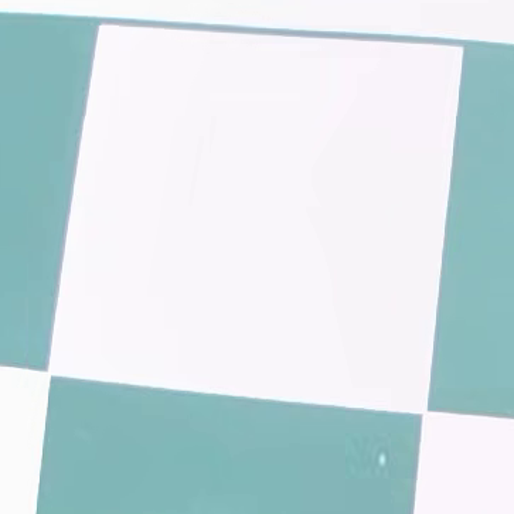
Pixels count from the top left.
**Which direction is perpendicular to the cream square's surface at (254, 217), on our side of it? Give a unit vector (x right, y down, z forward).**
x=-0.15, y=-0.21, z=-0.97

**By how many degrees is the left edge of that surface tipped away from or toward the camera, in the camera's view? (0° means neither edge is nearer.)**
9° away.

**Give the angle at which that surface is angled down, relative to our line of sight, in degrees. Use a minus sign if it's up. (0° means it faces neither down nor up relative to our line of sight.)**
-14

